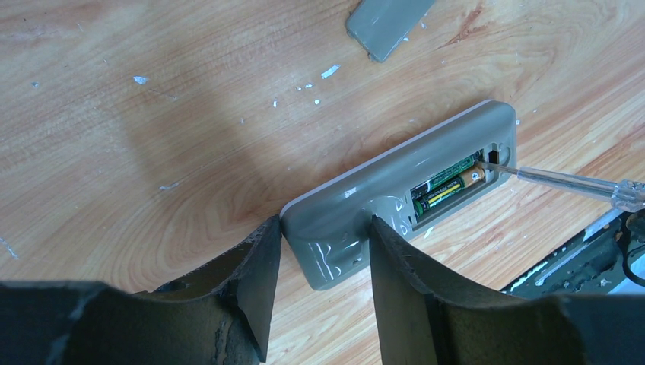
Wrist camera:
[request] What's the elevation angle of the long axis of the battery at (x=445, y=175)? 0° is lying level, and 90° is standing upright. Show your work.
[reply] Ends: right (x=481, y=154); left (x=411, y=195)
Axis, left to right (right, down, forward): x=0.86, y=-0.46, z=0.20
Up: x=0.39, y=0.36, z=-0.85
Result: 0 deg
